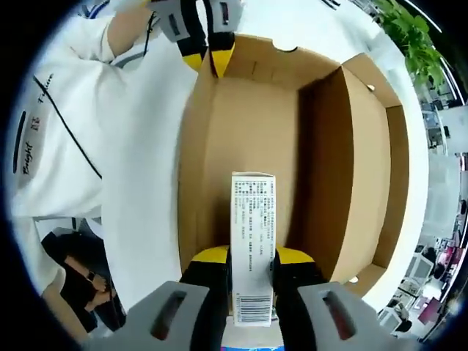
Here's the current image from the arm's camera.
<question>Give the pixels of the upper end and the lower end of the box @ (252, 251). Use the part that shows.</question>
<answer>(251, 172) and (252, 326)</answer>
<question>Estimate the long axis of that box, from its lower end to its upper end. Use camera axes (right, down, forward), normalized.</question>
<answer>[0.00, -0.98, 0.17]</answer>
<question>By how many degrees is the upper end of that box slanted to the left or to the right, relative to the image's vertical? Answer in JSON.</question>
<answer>{"direction": "left", "degrees": 1}</answer>
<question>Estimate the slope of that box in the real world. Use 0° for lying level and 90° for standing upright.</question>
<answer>10°</answer>
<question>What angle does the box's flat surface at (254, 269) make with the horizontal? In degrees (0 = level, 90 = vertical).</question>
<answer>13°</answer>
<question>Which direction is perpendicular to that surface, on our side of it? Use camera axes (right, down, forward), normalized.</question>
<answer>[-0.06, -0.21, -0.98]</answer>
